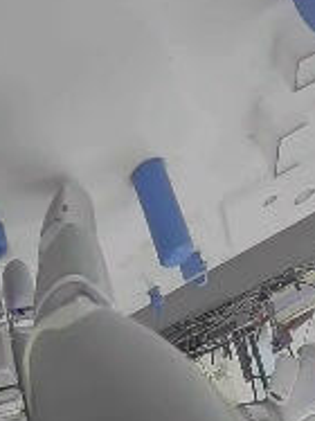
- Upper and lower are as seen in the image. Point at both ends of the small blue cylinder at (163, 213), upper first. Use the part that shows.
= (144, 162) and (181, 264)
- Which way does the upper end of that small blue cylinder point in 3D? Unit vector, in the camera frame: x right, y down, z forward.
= (-0.34, -0.78, 0.52)
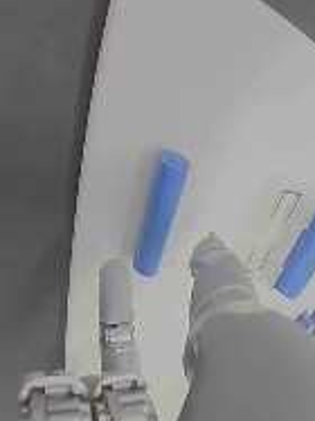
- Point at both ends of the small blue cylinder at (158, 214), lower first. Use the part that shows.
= (143, 275) and (175, 152)
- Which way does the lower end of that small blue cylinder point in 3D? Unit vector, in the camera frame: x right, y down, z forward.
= (-0.27, 0.83, 0.49)
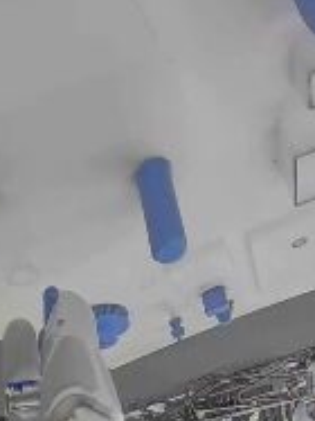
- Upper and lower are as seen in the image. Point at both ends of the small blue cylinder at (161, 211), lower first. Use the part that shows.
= (173, 262) and (148, 159)
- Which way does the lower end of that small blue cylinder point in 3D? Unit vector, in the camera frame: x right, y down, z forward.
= (0.21, 0.74, -0.64)
